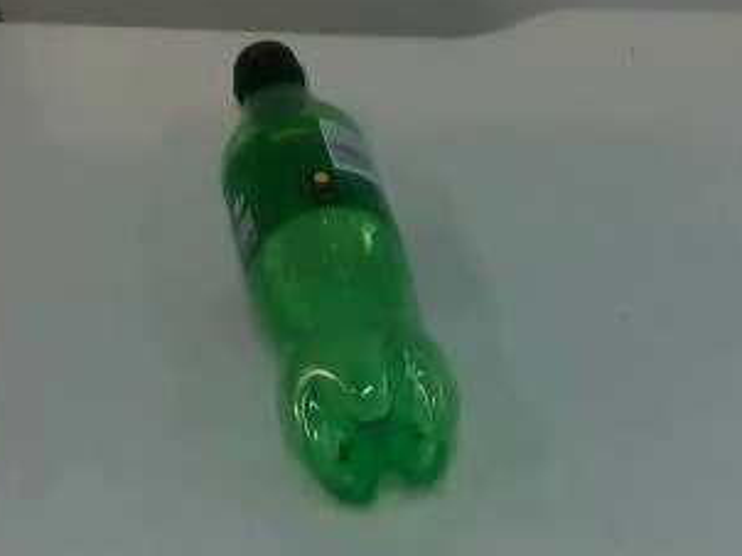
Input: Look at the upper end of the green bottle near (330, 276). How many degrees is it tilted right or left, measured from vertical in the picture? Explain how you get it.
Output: Ends: upper (258, 43); lower (396, 493)
Result: Left by 17 degrees
